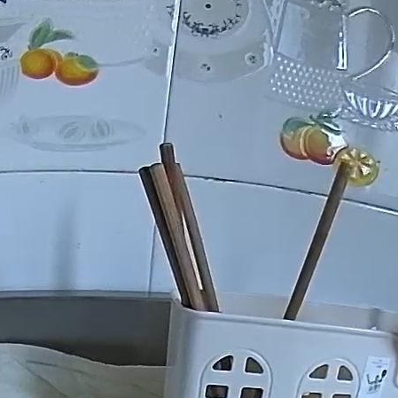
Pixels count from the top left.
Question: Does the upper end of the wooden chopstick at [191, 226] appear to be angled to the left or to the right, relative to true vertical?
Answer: left

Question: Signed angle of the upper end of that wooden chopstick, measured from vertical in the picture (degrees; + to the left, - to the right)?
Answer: 16

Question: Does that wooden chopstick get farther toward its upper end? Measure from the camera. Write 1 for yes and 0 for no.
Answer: 0

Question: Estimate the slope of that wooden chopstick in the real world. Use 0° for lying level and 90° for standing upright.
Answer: 64 degrees

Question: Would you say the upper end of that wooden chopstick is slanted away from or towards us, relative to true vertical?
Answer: towards

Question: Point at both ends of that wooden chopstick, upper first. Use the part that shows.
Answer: [165, 142] and [215, 312]

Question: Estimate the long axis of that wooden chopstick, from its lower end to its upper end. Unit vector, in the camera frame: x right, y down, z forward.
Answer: (-0.24, -0.92, -0.32)

